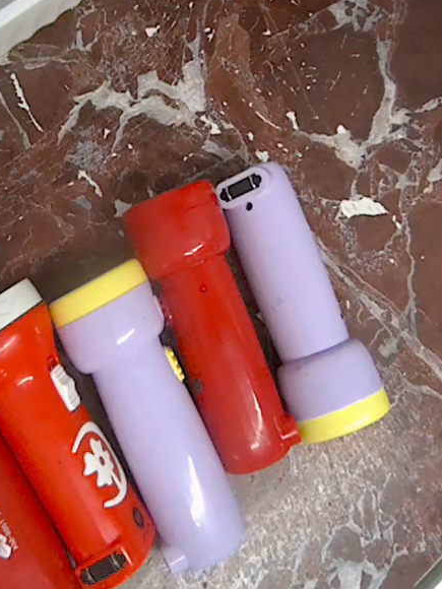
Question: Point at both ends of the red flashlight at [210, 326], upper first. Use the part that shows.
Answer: [162, 194] and [262, 469]

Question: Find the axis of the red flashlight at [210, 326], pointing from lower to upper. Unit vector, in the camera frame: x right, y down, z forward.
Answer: [-0.36, -0.93, -0.09]

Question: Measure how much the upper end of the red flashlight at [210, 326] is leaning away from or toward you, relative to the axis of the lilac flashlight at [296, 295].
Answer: 9° toward.

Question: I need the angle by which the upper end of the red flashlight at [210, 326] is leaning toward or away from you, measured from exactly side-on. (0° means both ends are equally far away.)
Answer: 8° toward.

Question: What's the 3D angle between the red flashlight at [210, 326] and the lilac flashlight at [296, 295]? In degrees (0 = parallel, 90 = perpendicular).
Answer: 9°.

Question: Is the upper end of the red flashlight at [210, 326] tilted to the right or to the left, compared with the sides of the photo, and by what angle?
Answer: 20° left.

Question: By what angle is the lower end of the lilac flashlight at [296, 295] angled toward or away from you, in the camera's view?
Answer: 2° toward.

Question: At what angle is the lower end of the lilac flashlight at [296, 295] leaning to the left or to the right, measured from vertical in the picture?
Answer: 21° right.

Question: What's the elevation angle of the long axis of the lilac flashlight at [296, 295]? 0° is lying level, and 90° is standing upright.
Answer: 4°.

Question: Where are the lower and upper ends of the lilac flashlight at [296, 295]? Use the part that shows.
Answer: [349, 433] and [249, 168]

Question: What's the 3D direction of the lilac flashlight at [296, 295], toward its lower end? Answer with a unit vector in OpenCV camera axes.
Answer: [0.34, 0.94, -0.07]

